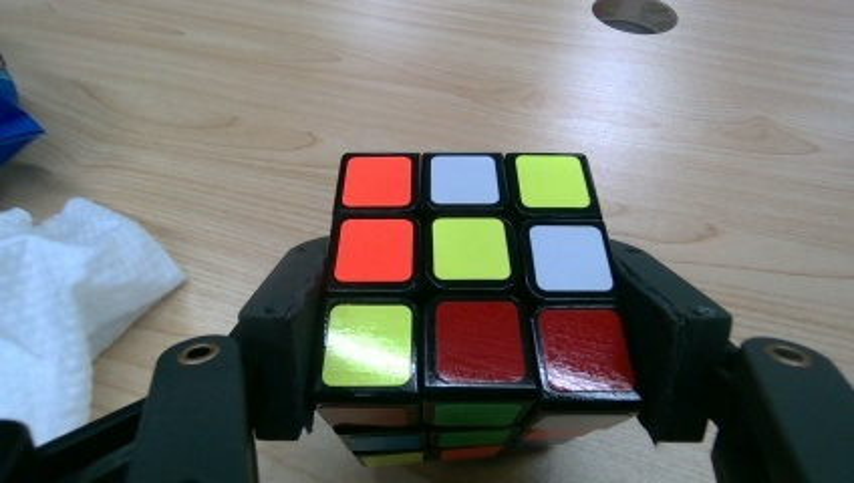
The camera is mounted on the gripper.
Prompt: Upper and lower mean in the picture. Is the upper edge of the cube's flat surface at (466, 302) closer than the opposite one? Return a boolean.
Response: False

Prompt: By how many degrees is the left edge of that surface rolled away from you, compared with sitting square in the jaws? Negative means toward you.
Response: 0

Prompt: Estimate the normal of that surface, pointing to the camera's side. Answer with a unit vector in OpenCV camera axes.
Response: [0.01, -0.57, -0.82]

